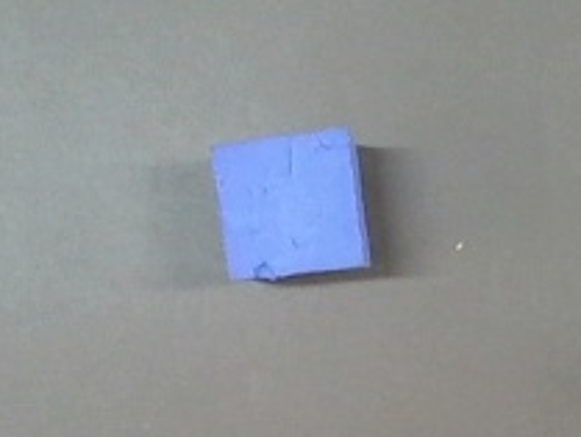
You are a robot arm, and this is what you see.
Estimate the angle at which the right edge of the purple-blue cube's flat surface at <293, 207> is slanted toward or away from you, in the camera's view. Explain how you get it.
Normal (right, down, forward): [-0.11, -0.03, -0.99]
Result: toward me by 6°

